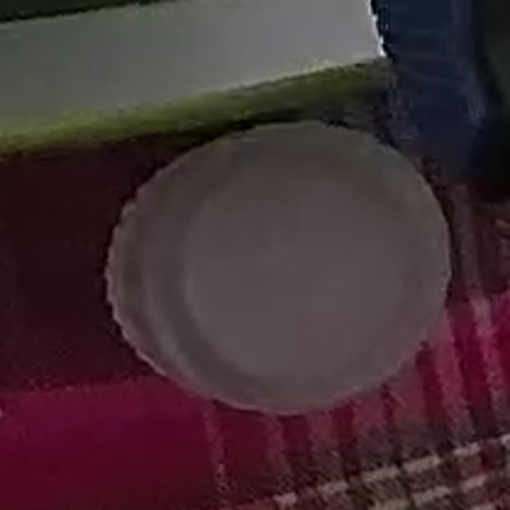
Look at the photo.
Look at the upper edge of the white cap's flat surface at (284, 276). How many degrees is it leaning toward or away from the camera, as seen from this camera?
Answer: 4 degrees toward
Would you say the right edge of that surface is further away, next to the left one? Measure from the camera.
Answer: yep
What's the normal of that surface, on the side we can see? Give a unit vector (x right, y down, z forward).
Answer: [0.24, 0.05, -0.97]
